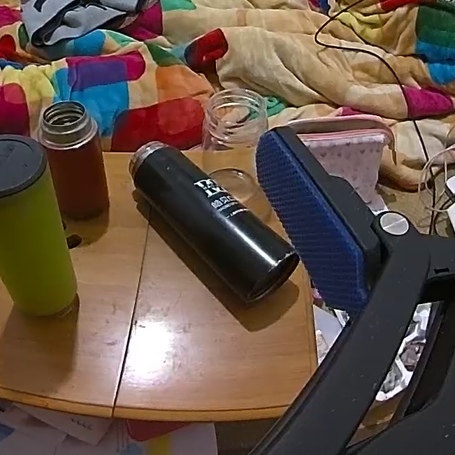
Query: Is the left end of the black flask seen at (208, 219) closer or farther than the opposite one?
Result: Farther
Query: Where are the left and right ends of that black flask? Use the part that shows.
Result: (139, 149) and (279, 286)
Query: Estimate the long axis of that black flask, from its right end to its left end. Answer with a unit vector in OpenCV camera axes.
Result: [-0.64, -0.63, 0.44]
